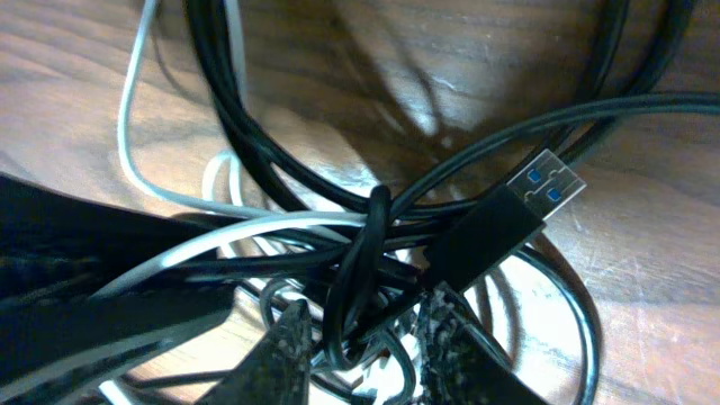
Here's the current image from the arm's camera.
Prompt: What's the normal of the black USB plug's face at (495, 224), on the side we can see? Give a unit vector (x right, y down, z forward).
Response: [-0.16, -0.18, -0.97]

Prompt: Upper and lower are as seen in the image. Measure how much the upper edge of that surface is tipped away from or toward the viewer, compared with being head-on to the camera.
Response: 7° away from the viewer

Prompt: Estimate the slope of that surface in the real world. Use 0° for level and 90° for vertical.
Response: 34°

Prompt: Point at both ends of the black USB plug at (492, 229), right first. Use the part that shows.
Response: (565, 164) and (426, 289)

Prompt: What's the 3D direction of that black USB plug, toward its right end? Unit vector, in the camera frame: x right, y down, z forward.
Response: [0.74, -0.67, 0.00]

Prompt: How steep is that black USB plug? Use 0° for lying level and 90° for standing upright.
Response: 31°

